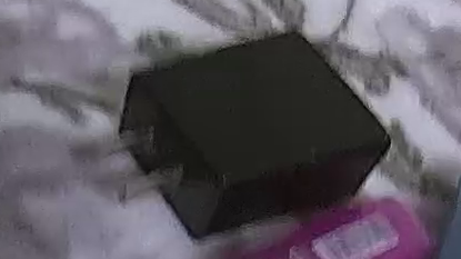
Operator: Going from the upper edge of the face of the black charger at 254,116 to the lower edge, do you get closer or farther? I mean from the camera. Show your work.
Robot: Normal (right, down, forward): x=0.24, y=-0.62, z=-0.75
Result: Closer
